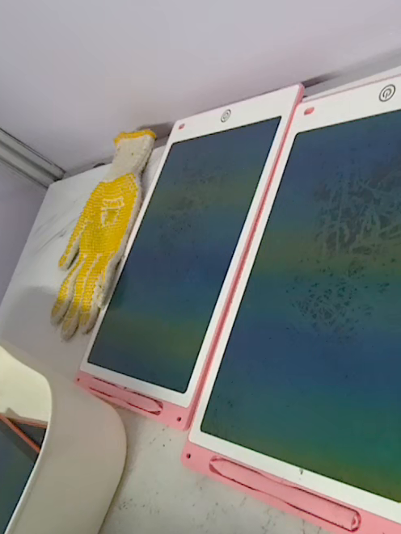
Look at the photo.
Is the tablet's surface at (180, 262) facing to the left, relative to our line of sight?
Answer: yes
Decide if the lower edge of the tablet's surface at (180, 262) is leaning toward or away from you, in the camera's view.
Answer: toward
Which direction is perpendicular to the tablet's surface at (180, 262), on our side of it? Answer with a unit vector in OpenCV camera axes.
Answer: [-0.72, -0.44, -0.54]
